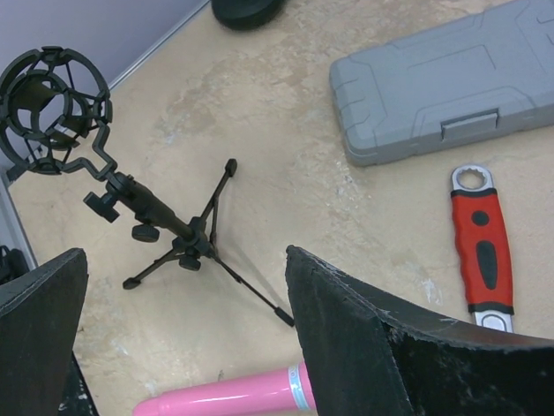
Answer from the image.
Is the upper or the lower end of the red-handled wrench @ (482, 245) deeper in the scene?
upper

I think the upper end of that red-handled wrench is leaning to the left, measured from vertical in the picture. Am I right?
yes

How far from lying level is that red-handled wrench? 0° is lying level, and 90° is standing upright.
1°

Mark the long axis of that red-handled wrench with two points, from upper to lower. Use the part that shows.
(471, 164) and (495, 330)

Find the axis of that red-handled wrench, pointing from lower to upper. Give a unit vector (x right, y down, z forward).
(0.05, -0.93, 0.37)

